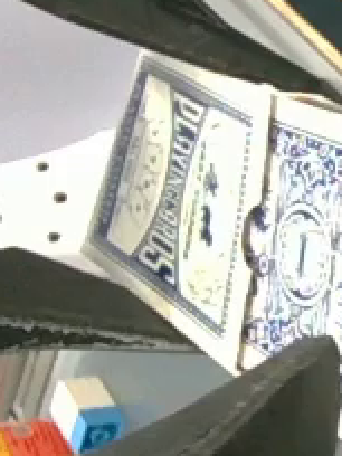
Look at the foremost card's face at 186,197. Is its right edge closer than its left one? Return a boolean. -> true
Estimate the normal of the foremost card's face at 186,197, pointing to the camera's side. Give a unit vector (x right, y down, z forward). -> (-0.91, -0.03, -0.42)
